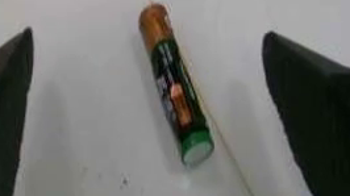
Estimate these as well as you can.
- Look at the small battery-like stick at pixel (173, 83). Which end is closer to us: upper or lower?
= The lower end.
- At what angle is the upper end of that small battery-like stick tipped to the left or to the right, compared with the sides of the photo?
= To the left by 18 degrees.
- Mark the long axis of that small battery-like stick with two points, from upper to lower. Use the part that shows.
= (147, 6) and (199, 162)
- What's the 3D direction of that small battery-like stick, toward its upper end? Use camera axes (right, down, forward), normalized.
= (-0.35, -0.80, 0.48)
